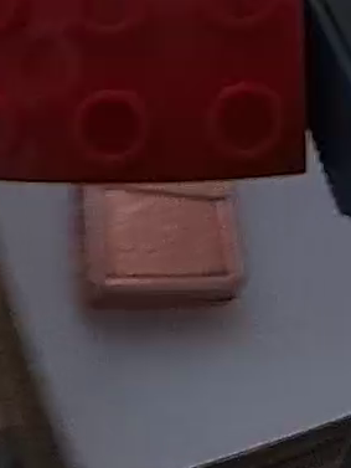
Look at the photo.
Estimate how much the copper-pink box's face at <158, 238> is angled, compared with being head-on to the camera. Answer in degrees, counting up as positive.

26

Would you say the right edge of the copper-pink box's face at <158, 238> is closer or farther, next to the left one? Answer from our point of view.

Farther.

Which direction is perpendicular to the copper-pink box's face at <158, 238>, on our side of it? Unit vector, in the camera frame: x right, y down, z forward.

x=0.26, y=-0.44, z=-0.86

